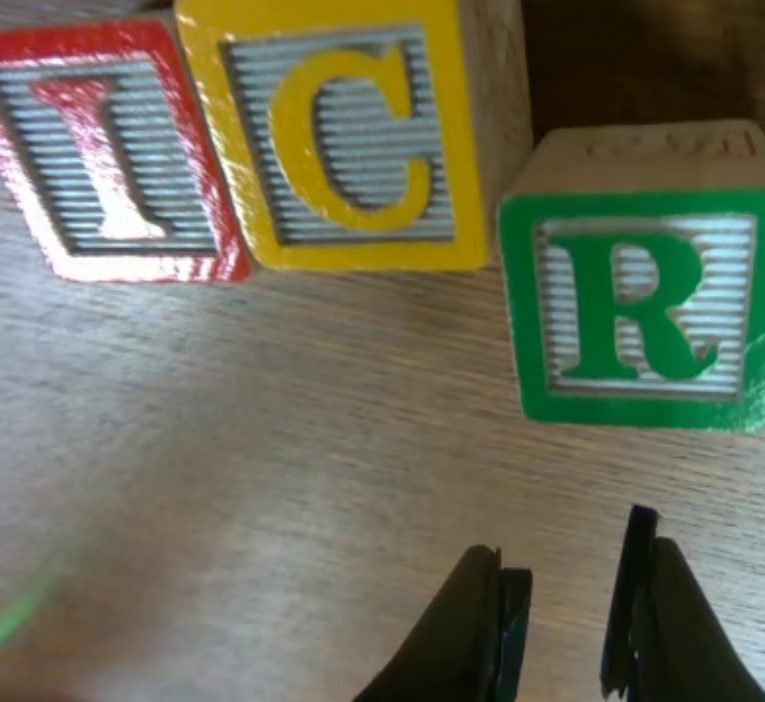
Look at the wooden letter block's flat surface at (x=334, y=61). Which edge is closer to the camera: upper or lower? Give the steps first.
Normal (right, down, forward): (-0.34, 0.57, -0.75)
Result: Upper.

